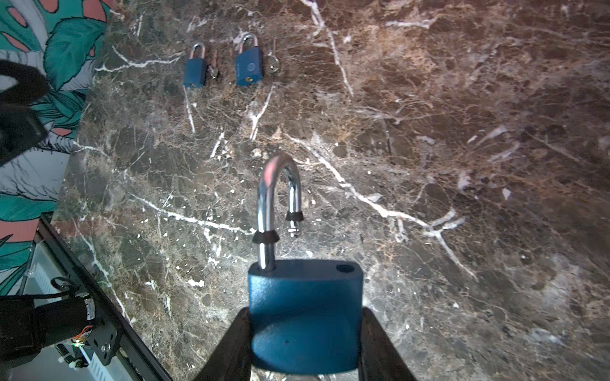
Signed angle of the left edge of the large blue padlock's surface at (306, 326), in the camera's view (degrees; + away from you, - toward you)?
1
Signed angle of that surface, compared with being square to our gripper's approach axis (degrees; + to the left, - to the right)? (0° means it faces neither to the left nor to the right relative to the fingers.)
2
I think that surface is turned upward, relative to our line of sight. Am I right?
no
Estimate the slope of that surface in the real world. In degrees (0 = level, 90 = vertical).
25 deg
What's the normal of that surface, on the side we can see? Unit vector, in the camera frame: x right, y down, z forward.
(-0.01, 0.10, -1.00)
